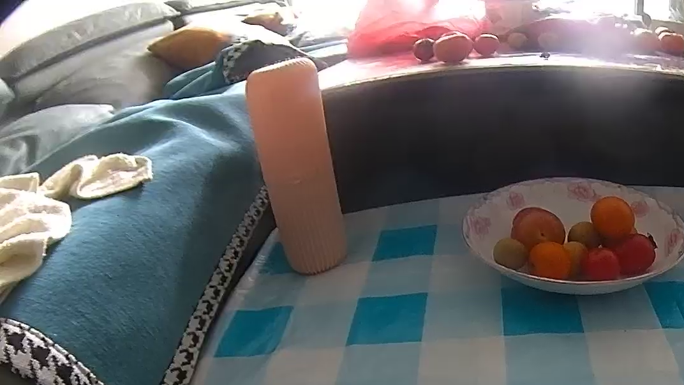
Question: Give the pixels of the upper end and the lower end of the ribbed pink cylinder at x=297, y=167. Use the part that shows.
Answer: x=277, y=63 and x=322, y=272

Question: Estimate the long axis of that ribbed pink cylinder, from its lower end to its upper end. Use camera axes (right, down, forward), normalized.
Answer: x=-0.20, y=-0.92, z=-0.34

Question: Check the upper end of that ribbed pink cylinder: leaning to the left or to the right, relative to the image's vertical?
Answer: Left

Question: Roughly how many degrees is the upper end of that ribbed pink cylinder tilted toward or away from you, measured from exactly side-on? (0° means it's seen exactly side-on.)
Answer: Toward by 17°

